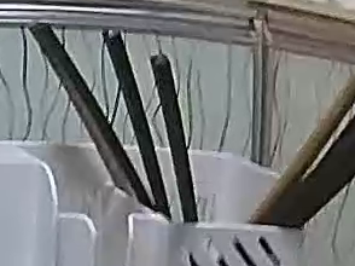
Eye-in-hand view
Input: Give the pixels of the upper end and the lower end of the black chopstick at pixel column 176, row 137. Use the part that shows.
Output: column 158, row 53 and column 190, row 223
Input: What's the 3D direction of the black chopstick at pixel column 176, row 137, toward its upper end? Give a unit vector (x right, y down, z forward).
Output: x=-0.10, y=-0.73, z=-0.68
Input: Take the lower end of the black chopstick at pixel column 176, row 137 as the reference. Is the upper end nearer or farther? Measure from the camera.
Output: nearer
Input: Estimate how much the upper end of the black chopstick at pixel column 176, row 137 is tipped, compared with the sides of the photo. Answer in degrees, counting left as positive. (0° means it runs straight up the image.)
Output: 11
